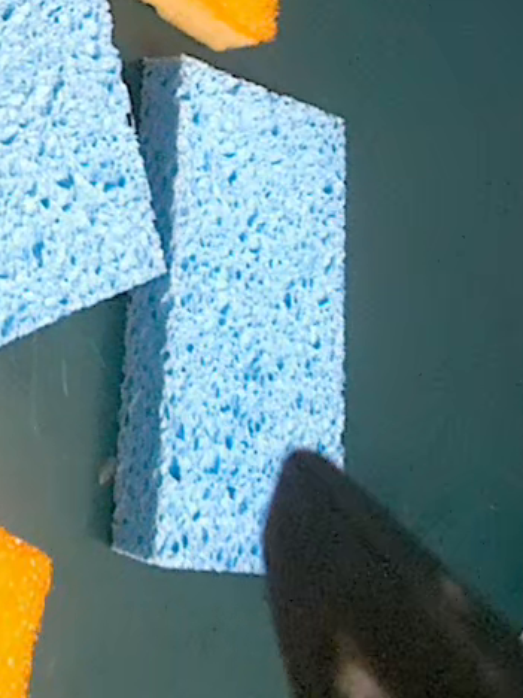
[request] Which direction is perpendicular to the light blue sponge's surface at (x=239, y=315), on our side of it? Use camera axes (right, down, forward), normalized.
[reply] x=0.81, y=0.07, z=-0.58
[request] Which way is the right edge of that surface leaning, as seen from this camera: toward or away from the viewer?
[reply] Away
